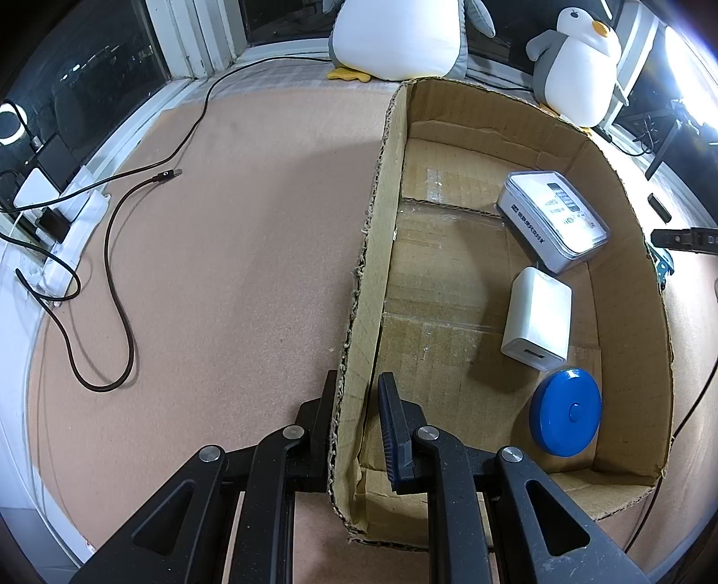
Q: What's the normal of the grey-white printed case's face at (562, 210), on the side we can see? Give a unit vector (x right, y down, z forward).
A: (0.00, -0.47, -0.88)
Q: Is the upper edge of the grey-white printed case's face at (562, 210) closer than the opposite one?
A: no
